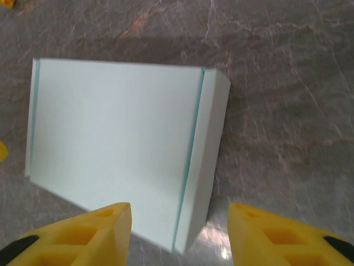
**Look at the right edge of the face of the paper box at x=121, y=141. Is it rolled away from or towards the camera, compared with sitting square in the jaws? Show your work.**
Normal (right, down, forward): [-0.46, 0.03, -0.89]
Line between the fingertips: [1.00, 0.00, -0.01]
Result: towards

